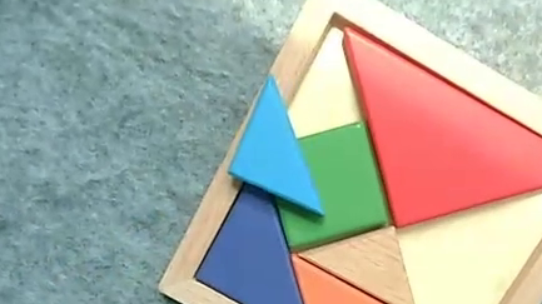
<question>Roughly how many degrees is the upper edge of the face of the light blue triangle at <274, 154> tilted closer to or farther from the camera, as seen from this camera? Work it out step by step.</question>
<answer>Normal (right, down, forward): [-0.10, -0.03, -0.99]
Result: farther by 2°</answer>
